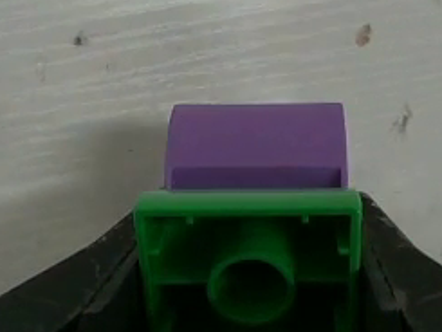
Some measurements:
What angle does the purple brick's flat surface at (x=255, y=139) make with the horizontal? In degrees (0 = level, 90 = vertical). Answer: 55 degrees
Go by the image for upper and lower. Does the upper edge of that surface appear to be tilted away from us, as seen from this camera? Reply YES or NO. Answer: YES
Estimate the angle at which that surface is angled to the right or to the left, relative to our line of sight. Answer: to the left by 1 degree
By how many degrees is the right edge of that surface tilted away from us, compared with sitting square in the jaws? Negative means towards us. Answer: 2
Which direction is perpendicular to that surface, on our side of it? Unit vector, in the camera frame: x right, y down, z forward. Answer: (-0.05, -0.59, -0.81)
